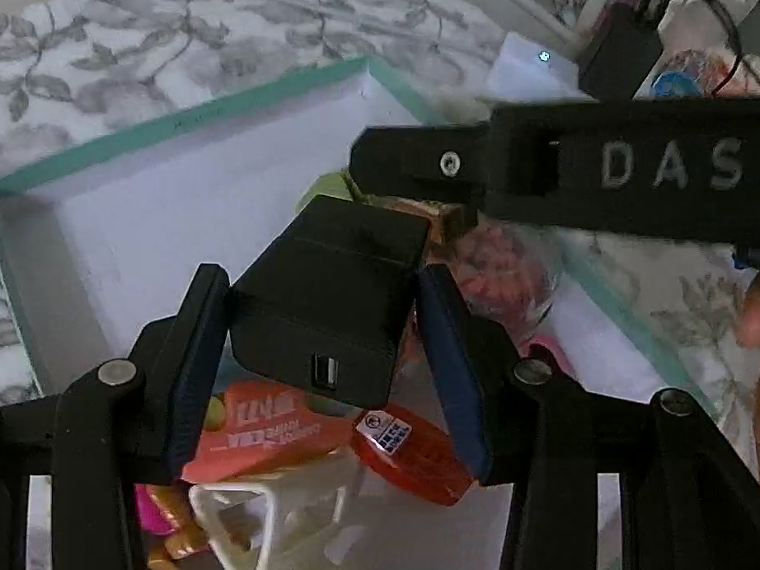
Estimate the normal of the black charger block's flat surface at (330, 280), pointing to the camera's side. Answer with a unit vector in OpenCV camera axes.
x=0.14, y=-0.54, z=-0.83

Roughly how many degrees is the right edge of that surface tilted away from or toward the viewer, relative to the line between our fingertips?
2° away

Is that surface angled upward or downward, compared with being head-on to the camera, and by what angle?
33° up

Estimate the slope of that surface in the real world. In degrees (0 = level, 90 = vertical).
8°

